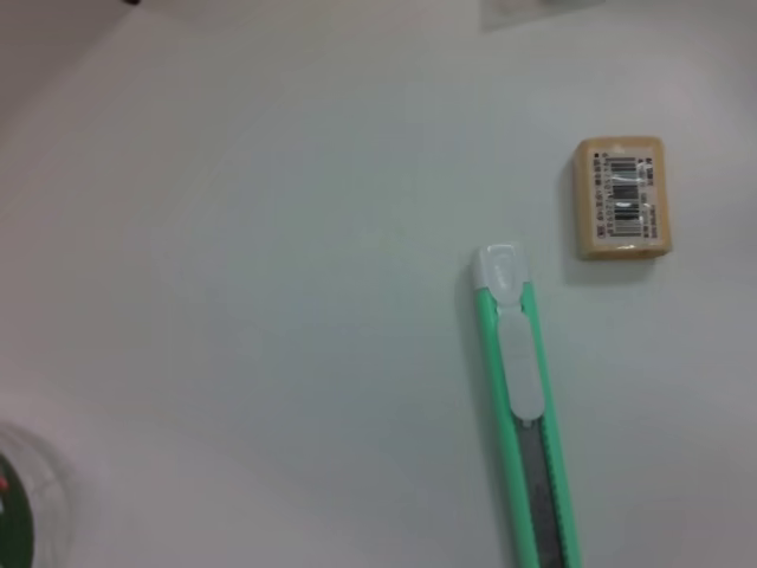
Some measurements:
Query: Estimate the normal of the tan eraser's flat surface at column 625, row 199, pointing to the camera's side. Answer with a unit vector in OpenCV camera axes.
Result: (-0.01, -0.19, -0.98)
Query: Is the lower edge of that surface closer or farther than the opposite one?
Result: closer
